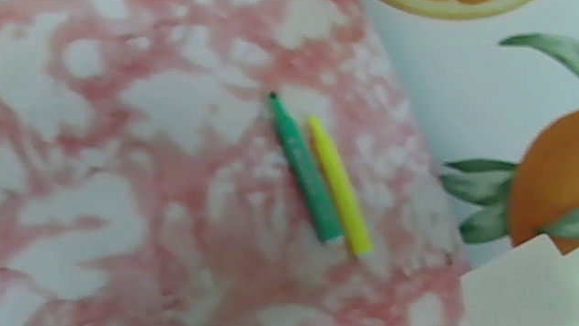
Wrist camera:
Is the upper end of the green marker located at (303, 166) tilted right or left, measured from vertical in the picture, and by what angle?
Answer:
left by 23 degrees
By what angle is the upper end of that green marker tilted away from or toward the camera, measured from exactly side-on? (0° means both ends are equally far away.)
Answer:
away from the camera by 4 degrees
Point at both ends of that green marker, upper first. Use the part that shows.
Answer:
(270, 92) and (335, 241)
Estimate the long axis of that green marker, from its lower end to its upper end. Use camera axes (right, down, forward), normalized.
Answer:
[-0.39, -0.92, 0.08]
